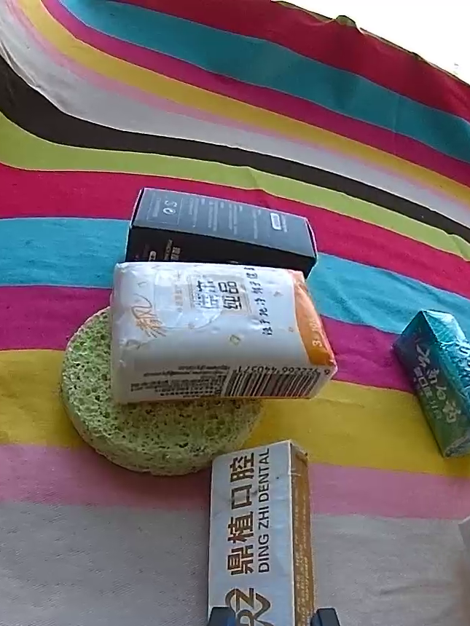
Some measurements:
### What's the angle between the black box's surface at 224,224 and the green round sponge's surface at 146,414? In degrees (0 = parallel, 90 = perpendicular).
1°

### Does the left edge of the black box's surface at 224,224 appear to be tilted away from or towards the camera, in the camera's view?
towards the camera

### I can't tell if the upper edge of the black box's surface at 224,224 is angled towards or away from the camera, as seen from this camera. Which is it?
away from the camera

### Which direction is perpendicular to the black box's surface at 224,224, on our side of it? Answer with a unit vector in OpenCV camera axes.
x=0.26, y=-0.69, z=-0.68

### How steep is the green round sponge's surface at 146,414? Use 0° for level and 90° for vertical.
1°

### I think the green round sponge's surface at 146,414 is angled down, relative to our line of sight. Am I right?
no

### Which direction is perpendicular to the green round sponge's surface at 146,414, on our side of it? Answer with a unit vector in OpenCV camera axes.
x=0.26, y=-0.70, z=-0.67

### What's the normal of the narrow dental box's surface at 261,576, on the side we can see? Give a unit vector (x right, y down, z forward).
x=-0.58, y=-0.65, z=-0.50

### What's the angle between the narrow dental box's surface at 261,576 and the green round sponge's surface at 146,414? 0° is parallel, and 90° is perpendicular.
51°

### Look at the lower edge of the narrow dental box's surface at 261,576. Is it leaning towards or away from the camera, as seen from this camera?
towards the camera

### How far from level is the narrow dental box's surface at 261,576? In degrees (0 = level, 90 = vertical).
50°

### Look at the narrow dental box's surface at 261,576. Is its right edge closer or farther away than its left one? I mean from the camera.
closer

